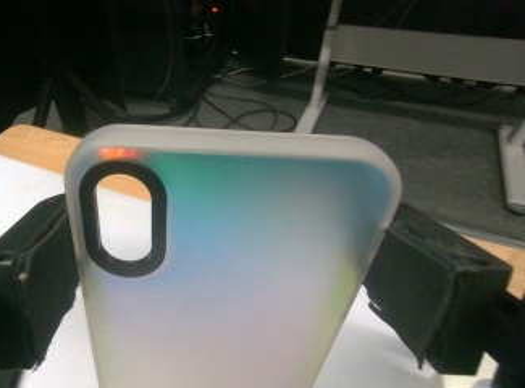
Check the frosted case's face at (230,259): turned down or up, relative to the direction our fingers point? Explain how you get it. Normal (right, down, forward): [0.19, 0.47, -0.86]
Fingers: [-0.22, -0.31, 0.93]
Result: down
